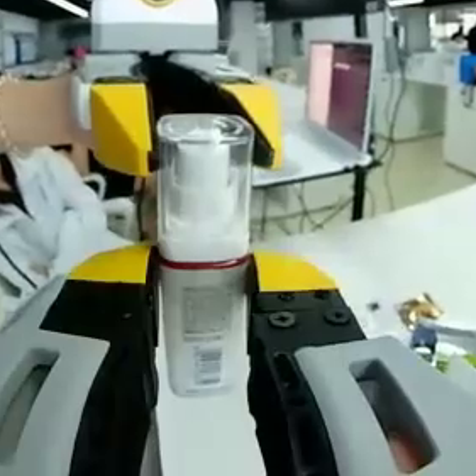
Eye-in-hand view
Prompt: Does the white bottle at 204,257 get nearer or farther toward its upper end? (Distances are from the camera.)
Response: nearer

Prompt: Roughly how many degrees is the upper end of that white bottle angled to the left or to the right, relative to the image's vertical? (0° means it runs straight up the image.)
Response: right by 2°

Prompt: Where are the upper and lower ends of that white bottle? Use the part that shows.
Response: 208,115 and 199,396

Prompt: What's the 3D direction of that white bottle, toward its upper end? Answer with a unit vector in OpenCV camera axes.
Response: [0.05, -0.89, -0.46]

